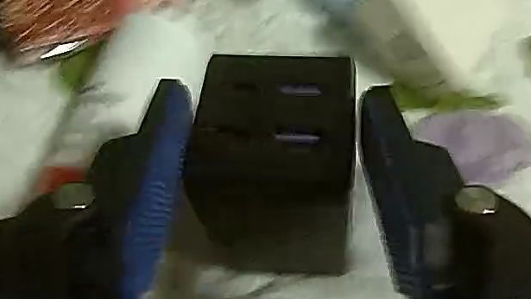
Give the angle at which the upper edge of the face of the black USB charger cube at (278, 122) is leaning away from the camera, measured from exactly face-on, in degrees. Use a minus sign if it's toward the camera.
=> 33
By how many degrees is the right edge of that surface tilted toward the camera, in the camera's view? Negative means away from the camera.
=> 2
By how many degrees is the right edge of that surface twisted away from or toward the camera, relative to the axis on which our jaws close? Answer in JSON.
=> {"direction": "toward", "degrees": 2}
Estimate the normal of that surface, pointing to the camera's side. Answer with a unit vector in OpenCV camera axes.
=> x=-0.04, y=-0.50, z=-0.86
